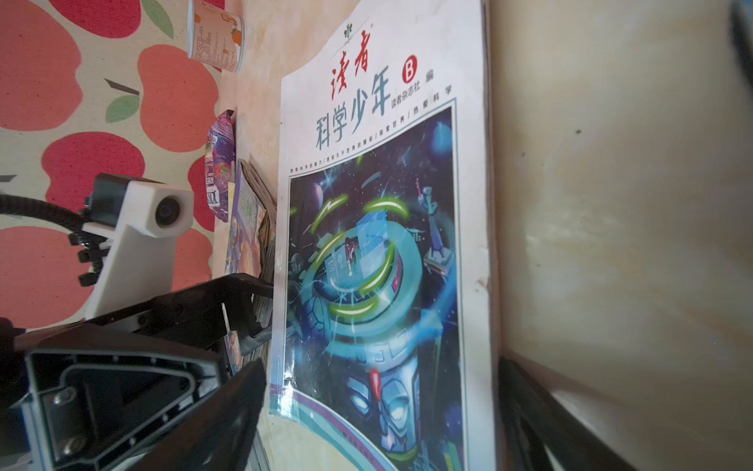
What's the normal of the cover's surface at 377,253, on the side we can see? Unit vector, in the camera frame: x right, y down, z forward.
[-0.74, -0.04, -0.67]

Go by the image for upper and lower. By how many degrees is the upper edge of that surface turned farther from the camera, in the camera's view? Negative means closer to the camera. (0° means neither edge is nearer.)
0

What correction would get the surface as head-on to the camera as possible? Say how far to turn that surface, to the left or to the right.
Turn it to the right by 48 degrees

